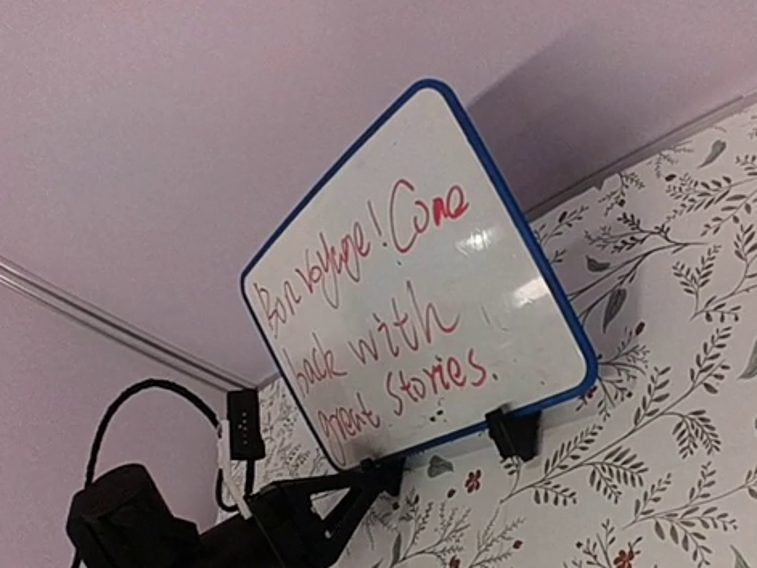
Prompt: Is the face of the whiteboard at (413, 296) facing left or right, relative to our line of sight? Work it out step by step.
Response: Normal (right, down, forward): x=-0.69, y=0.25, z=-0.68
Result: left

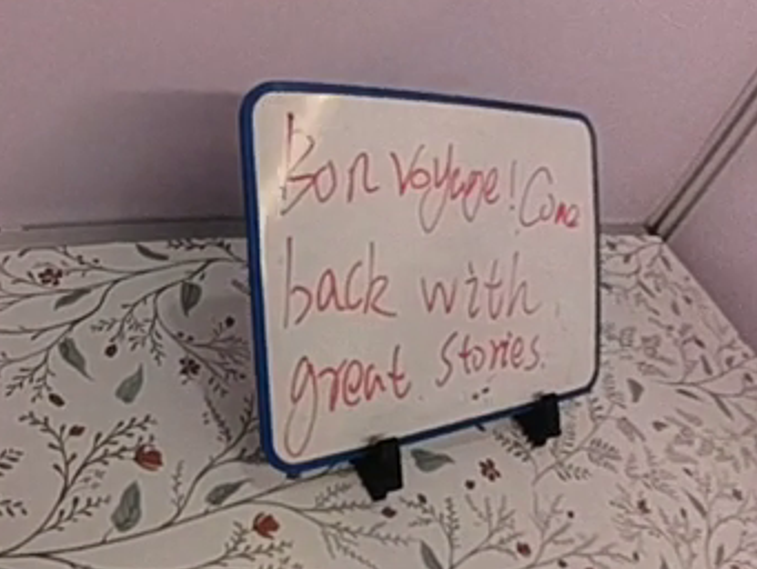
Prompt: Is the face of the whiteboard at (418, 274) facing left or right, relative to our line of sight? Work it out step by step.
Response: Normal (right, down, forward): x=0.62, y=0.05, z=-0.78
Result: right

